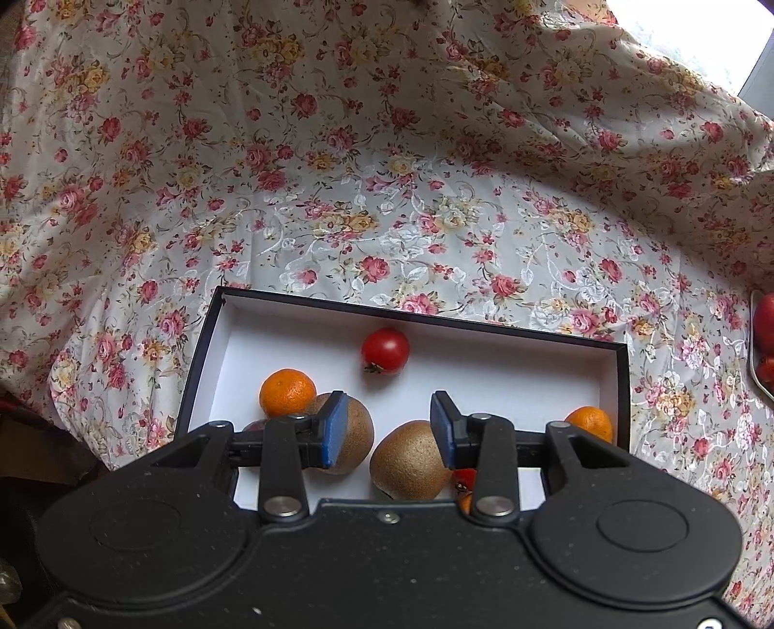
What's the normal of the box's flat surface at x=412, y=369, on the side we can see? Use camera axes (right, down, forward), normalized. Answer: (-0.01, -0.36, -0.93)
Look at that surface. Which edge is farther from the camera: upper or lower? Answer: The upper edge.
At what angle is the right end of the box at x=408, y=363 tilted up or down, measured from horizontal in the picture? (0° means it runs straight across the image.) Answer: 8° down.
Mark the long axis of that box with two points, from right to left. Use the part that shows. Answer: x=635, y=386 and x=183, y=327
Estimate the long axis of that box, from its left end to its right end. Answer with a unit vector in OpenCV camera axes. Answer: (0.99, 0.13, -0.05)
